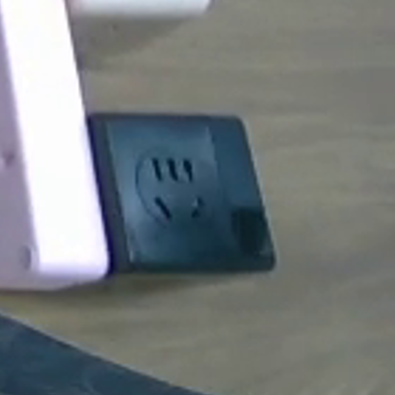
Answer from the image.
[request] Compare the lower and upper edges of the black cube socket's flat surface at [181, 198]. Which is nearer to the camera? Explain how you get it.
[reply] Normal (right, down, forward): x=0.62, y=-0.26, z=-0.74
Result: Lower.
